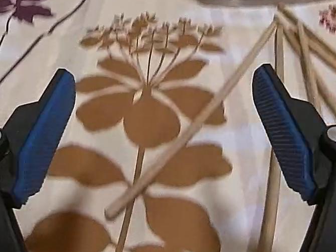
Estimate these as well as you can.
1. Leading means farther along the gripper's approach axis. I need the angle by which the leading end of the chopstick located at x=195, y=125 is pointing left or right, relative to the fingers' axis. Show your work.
Ends: upper x=275, y=22; lower x=105, y=218
Axis, lower to upper (right, down, forward): (0.61, -0.66, 0.44)
Fingers: (-0.03, -0.64, 0.77)
Result: right by 40 degrees
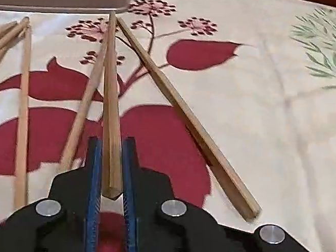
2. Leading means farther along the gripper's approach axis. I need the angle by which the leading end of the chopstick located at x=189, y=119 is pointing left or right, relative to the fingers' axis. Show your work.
Ends: upper x=119, y=22; lower x=255, y=217
Axis, lower to upper (right, down, forward): (-0.40, -0.65, 0.64)
Fingers: (-0.17, -0.43, 0.89)
Result: left by 16 degrees
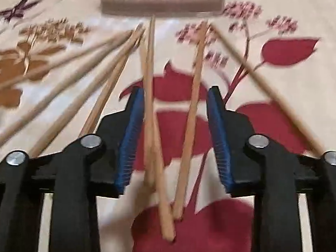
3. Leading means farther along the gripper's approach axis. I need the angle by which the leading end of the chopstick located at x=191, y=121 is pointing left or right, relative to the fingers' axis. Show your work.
Ends: upper x=203, y=21; lower x=176, y=219
Axis, lower to upper (right, down, forward): (0.17, -0.78, 0.60)
Fingers: (0.03, -0.59, 0.80)
Result: right by 9 degrees
